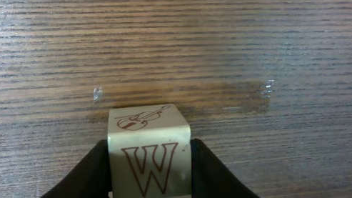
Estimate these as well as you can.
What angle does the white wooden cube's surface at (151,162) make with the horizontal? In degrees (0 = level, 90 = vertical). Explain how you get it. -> Normal (right, down, forward): [0.20, 0.15, -0.97]
Up: [0.23, 0.26, -0.94]
Result: 7 deg.
